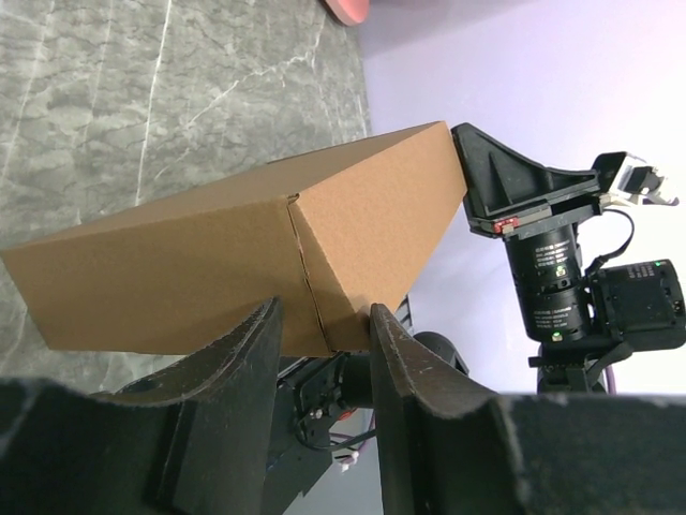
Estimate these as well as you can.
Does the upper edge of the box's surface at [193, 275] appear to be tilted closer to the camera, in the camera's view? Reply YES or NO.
YES
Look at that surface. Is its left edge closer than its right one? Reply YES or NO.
NO
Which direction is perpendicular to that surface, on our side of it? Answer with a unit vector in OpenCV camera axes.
(-0.36, 0.40, -0.84)
